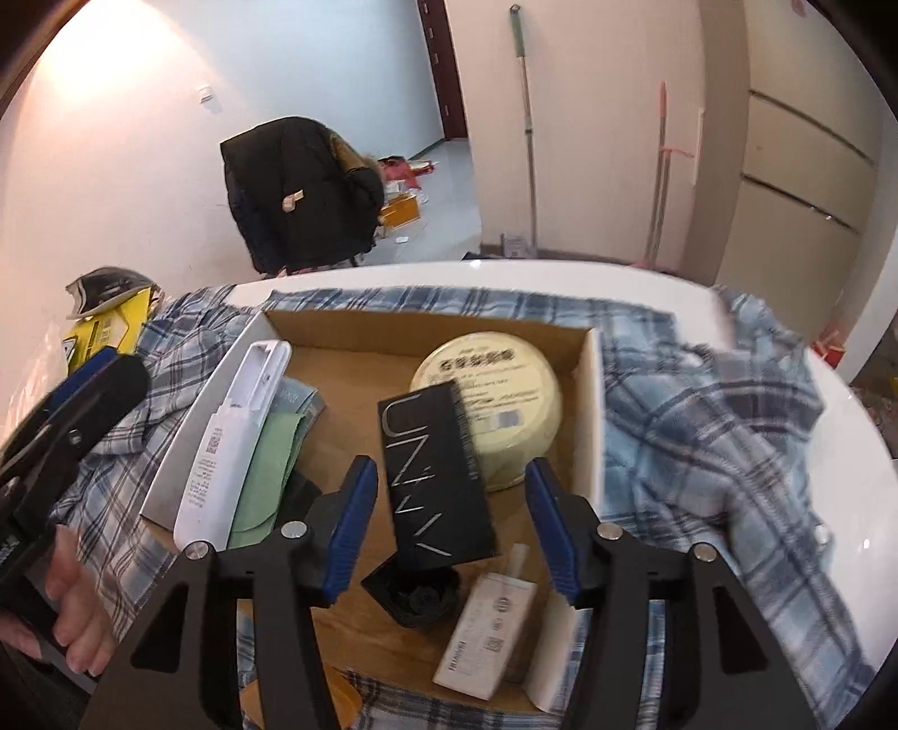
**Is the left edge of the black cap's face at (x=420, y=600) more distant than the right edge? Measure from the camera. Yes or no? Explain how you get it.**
Normal (right, down, forward): [-0.11, -0.63, -0.77]
Result: Yes.

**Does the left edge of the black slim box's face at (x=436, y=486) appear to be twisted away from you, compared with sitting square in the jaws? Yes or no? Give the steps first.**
Normal (right, down, forward): [-0.19, -0.51, -0.84]
Line between the fingertips: [1.00, 0.00, 0.01]
Result: Yes.

